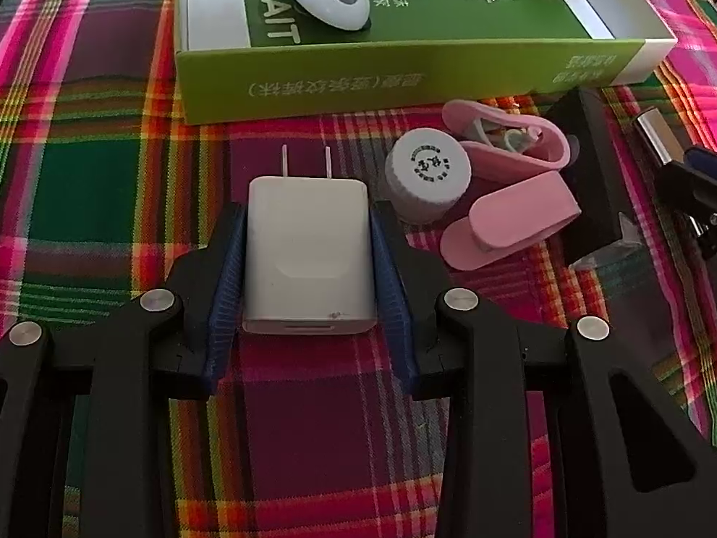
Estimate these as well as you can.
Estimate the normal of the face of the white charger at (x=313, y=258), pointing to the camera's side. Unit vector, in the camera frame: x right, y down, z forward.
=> (0.15, -0.23, -0.96)
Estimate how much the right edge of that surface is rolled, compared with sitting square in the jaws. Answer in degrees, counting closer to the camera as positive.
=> -2
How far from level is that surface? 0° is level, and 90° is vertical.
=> 5°.
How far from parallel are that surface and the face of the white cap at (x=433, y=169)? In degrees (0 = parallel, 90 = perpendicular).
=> 5°.
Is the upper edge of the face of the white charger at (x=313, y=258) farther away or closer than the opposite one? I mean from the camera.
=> Farther away.
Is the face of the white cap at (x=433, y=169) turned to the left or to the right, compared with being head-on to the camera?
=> To the right.
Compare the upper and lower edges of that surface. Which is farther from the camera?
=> The upper edge.
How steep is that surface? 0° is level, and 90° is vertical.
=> 1°.
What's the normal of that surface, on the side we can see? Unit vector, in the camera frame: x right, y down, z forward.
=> (0.21, -0.28, -0.94)
